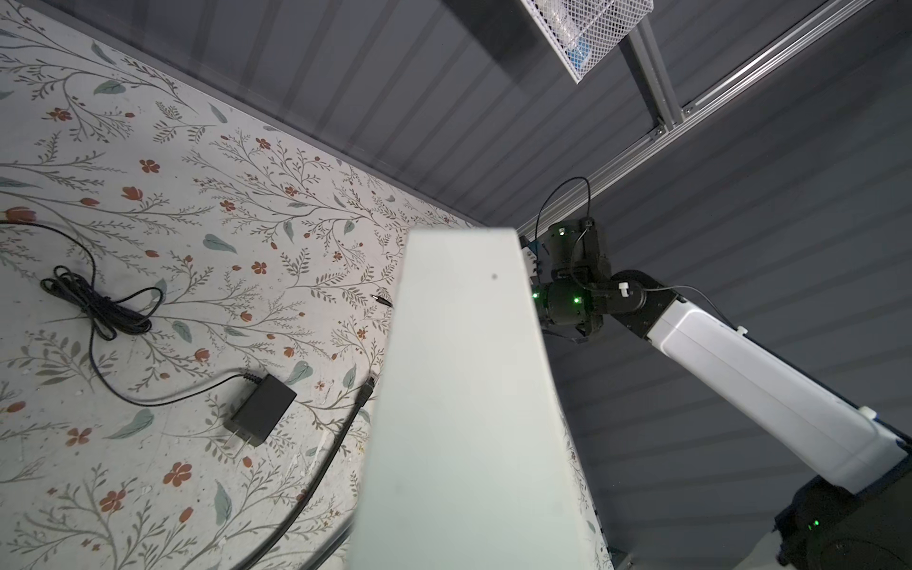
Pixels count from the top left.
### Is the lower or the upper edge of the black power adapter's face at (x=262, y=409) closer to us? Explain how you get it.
Normal (right, down, forward): [0.68, -0.46, -0.57]
Result: Lower

